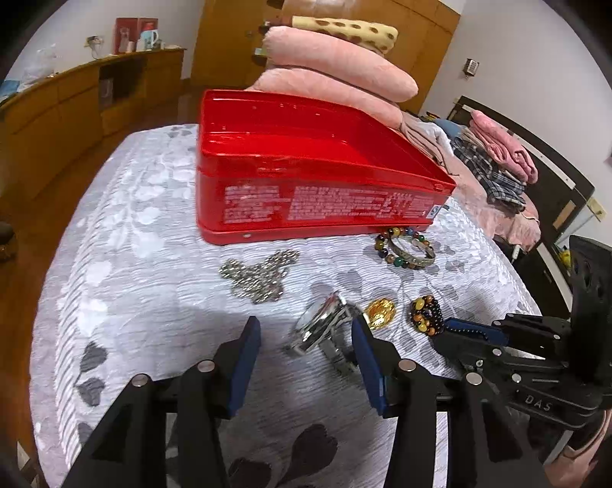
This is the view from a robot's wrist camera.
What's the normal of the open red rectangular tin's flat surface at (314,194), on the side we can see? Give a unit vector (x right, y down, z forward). (0.34, 0.71, -0.61)
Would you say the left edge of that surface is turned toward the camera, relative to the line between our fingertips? yes
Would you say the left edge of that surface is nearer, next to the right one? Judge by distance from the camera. yes
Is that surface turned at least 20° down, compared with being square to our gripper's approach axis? yes
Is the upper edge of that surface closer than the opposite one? yes
